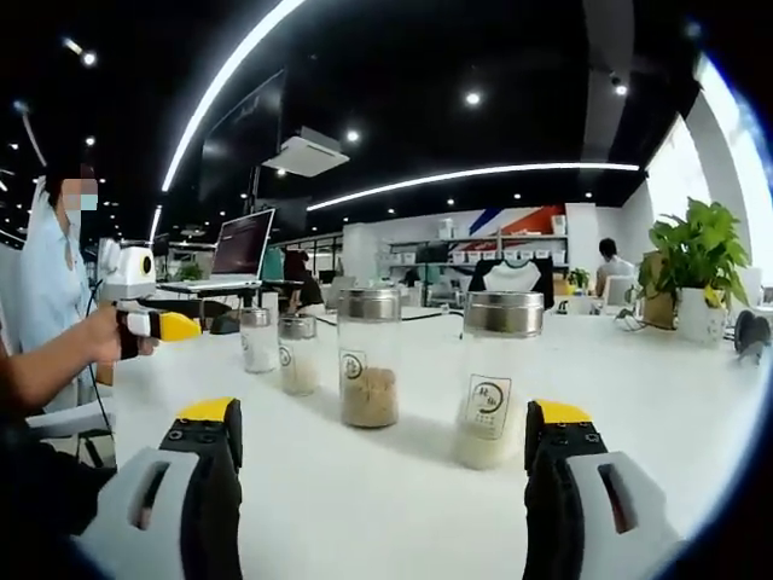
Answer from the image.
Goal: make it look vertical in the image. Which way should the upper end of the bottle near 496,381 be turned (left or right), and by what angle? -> Turn it 6° left.
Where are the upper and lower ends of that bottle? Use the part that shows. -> 500,291 and 482,469
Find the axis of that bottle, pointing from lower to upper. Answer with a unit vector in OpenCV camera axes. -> [-0.02, -1.00, 0.00]
